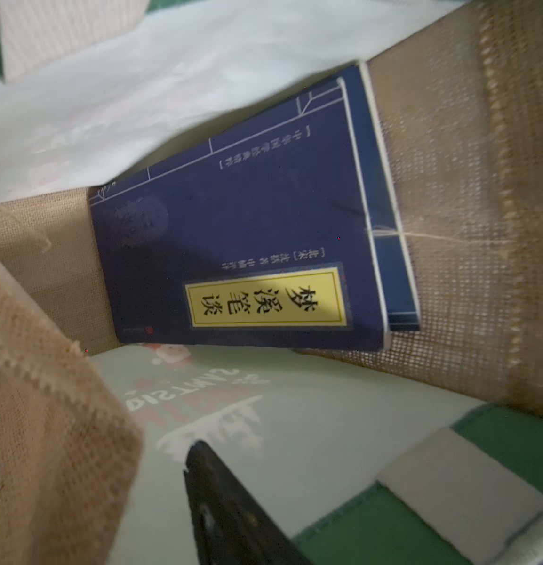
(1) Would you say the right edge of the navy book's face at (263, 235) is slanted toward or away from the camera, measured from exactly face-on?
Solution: Toward.
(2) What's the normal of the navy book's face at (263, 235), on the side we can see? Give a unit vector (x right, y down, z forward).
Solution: (-0.28, 0.23, -0.93)
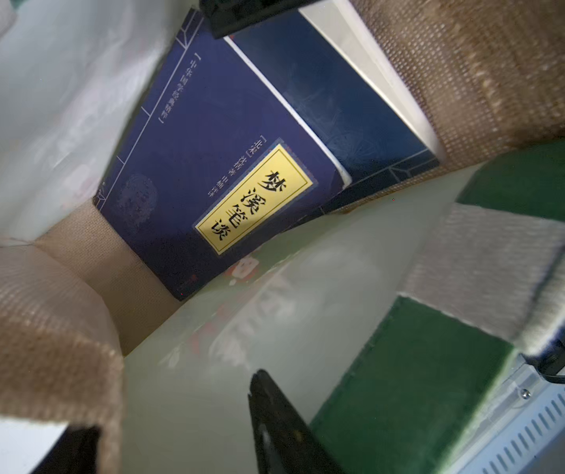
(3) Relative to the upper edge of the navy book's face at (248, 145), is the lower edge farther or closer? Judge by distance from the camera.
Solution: Farther.
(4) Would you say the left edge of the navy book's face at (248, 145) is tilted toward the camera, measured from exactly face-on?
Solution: No.
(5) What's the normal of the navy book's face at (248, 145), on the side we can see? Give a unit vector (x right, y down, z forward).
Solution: (-0.14, 0.44, -0.89)
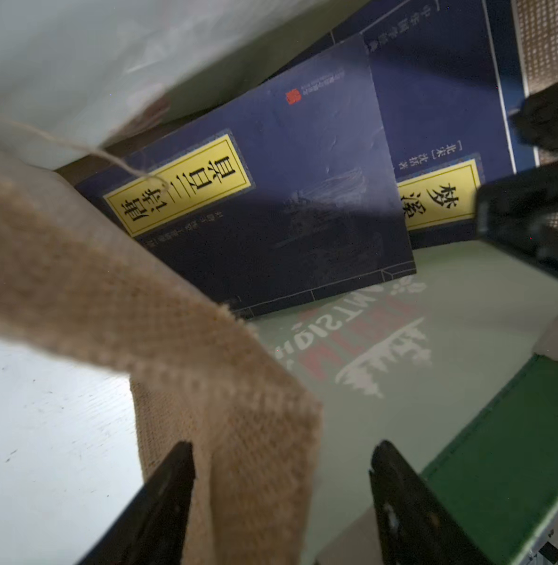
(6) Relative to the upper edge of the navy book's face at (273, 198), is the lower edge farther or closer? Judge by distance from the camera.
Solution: Farther.
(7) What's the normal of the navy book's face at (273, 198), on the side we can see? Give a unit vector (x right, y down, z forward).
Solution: (-0.11, 0.55, -0.83)
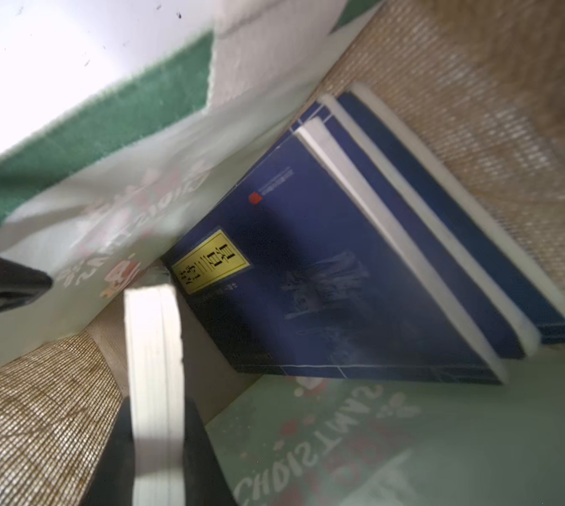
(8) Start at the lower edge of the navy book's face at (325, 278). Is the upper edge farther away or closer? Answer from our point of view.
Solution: Closer.
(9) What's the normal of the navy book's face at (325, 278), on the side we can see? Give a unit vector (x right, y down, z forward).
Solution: (-0.40, 0.54, -0.74)
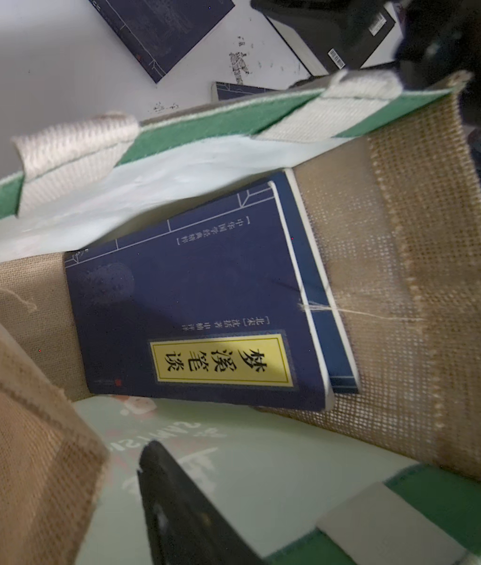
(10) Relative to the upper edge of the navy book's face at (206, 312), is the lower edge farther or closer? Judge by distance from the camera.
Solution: Farther.
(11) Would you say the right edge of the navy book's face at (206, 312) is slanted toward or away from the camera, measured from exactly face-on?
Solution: Toward.
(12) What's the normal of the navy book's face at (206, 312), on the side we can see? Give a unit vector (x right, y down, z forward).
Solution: (-0.28, 0.12, -0.95)
